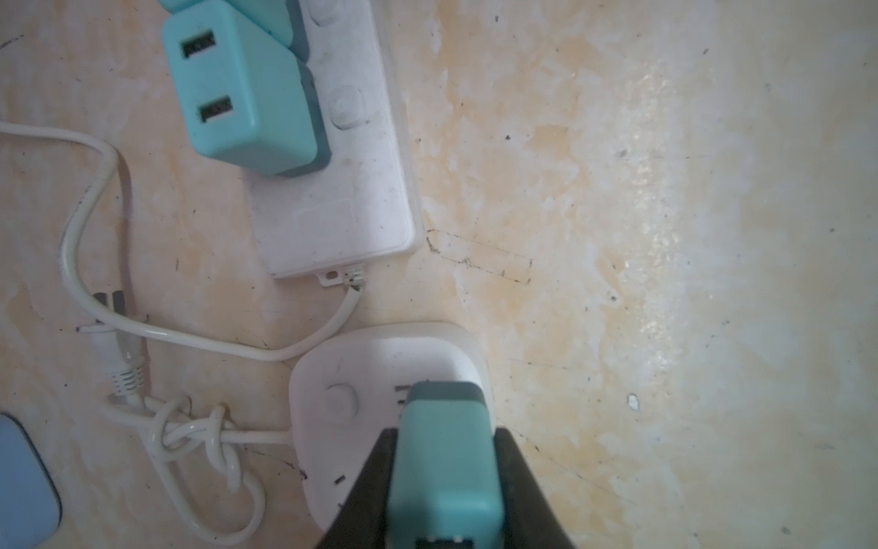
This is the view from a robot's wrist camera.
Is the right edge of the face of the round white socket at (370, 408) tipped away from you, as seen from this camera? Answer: No
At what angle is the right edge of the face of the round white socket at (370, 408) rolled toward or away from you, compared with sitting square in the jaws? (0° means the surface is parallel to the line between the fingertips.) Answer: 11° toward
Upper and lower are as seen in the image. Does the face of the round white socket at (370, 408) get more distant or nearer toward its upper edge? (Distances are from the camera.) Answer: Nearer
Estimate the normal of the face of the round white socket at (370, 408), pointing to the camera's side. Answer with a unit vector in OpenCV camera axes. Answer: x=-0.20, y=0.10, z=-0.98
